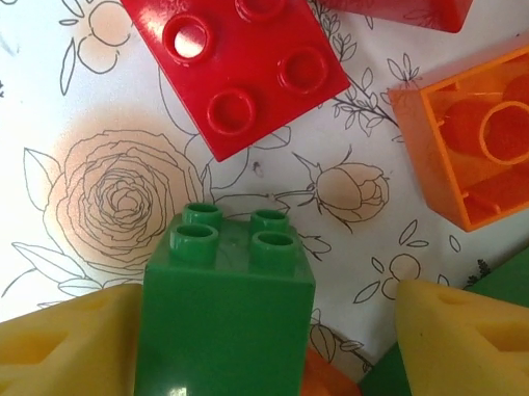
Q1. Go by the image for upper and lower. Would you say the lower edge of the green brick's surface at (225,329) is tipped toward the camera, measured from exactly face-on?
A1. no

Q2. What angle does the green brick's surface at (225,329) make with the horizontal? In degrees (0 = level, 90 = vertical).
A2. 1°

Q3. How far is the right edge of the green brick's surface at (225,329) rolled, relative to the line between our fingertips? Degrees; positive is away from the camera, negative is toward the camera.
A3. 2

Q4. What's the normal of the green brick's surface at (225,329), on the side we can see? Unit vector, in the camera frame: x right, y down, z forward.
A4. (0.03, 0.26, -0.96)

